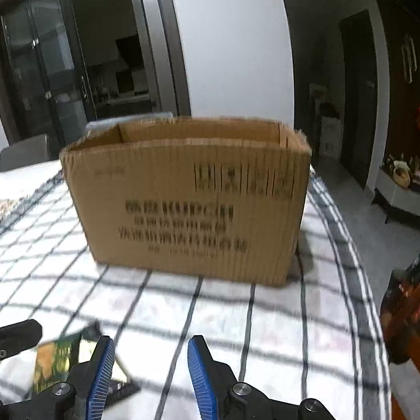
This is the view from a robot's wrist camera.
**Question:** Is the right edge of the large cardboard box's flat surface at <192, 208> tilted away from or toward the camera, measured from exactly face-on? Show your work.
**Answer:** Normal (right, down, forward): [-0.15, 0.51, -0.85]
Result: Toward the camera

